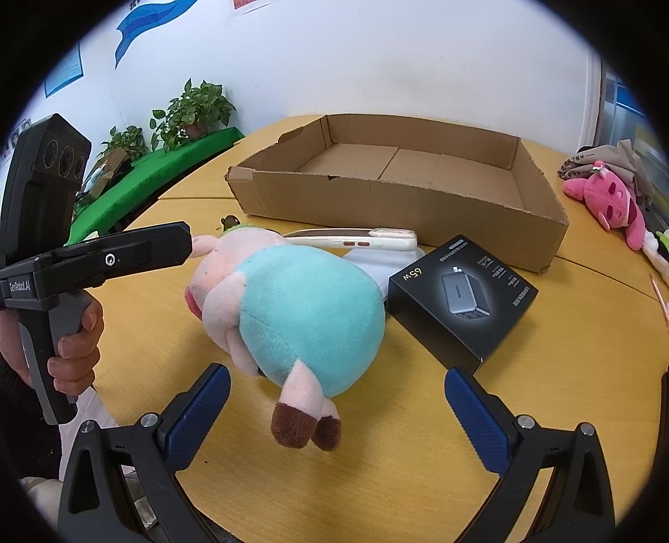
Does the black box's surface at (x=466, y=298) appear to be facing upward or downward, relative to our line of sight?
Upward
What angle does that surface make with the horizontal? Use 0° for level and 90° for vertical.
0°
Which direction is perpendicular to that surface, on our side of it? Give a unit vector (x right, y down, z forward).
(-0.13, -0.69, -0.71)
